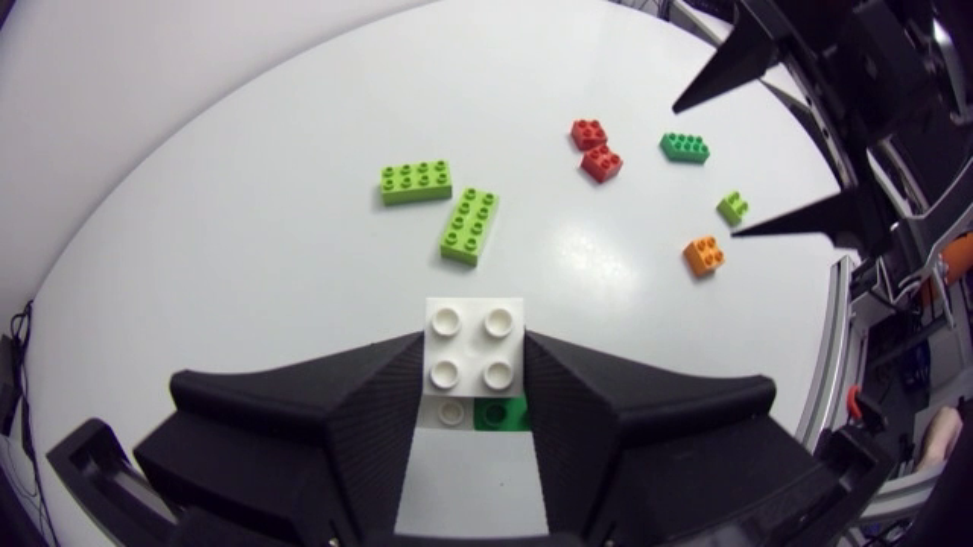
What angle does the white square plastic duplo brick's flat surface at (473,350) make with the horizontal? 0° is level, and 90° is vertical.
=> 16 degrees
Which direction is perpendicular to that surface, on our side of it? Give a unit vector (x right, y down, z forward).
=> x=0.03, y=-0.17, z=-0.98
